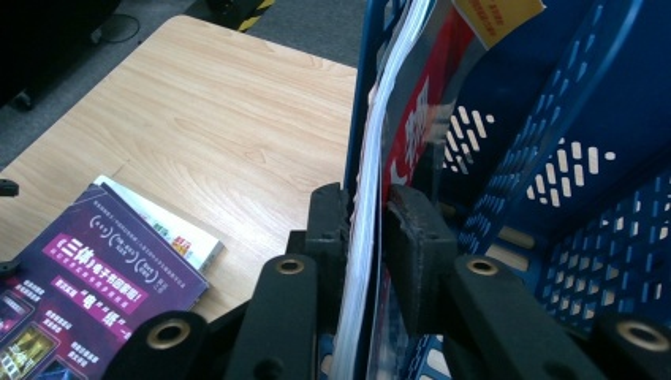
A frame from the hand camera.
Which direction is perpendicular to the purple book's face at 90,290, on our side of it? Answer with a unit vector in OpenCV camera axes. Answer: x=-0.07, y=-0.45, z=-0.89
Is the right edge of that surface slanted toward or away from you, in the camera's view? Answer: toward
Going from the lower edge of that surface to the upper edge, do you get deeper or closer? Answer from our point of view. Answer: deeper
